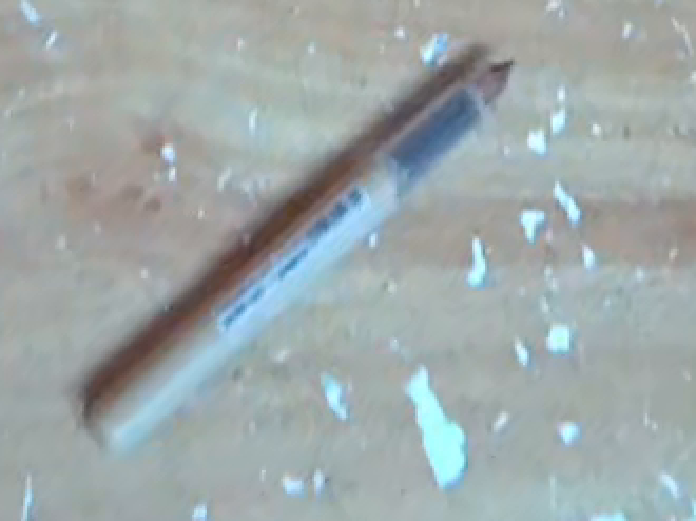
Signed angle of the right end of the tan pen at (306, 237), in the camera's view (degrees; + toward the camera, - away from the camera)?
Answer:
-22
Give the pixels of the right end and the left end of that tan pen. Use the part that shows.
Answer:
(504, 57) and (93, 431)
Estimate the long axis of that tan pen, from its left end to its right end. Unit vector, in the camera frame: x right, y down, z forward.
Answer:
x=0.72, y=-0.58, z=0.38
